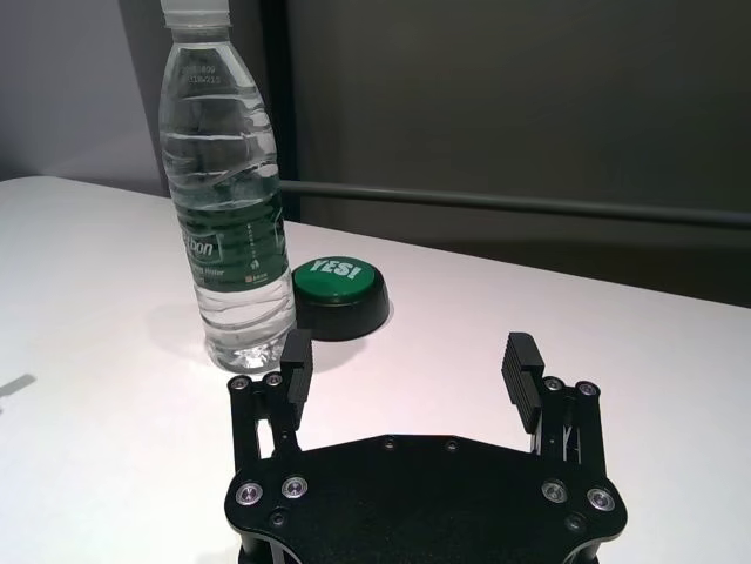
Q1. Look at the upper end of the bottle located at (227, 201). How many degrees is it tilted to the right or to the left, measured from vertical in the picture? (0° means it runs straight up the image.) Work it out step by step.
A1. Ends: upper (193, 0); lower (257, 373)
Result: 10 degrees left

